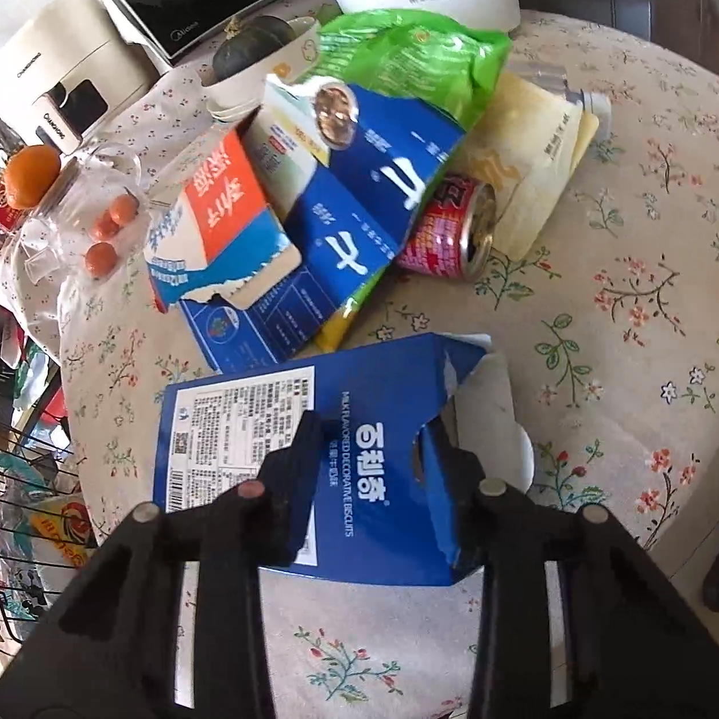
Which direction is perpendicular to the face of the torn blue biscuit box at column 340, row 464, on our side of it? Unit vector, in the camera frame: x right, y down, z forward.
(-0.43, -0.30, -0.85)
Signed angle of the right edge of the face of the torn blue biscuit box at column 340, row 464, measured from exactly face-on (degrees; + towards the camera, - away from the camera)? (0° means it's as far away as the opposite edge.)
29
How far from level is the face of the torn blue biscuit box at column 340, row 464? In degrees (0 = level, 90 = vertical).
6 degrees
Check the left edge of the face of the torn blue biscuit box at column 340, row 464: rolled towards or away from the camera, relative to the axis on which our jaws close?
away from the camera
